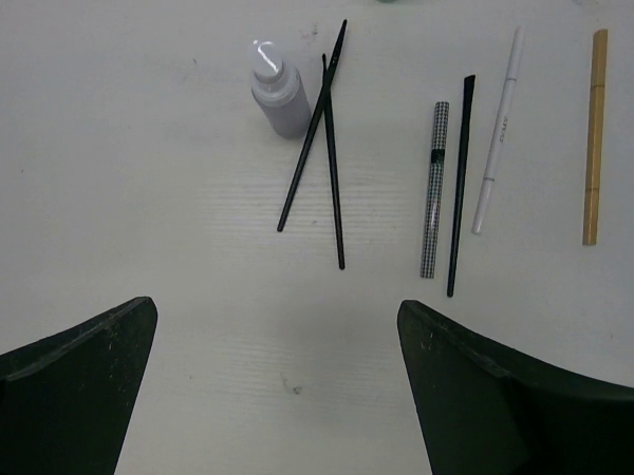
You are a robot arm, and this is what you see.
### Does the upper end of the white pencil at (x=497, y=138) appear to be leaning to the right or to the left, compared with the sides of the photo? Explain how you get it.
Ends: upper (x=522, y=26); lower (x=476, y=233)
Result: Right.

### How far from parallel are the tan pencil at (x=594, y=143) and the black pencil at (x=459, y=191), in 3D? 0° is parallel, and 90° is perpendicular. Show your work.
Ends: lower (x=590, y=245); upper (x=600, y=29)
Axis, upper to lower (right, down, forward): [-0.04, 1.00, -0.05]
Other ends: upper (x=469, y=75); lower (x=450, y=297)
Other axis, lower to upper: [0.08, -1.00, 0.03]
Result: 3 degrees.

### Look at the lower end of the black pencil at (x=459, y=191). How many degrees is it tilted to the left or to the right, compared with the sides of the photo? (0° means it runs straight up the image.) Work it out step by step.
Ends: lower (x=450, y=297); upper (x=469, y=75)
Result: Left by 5 degrees.

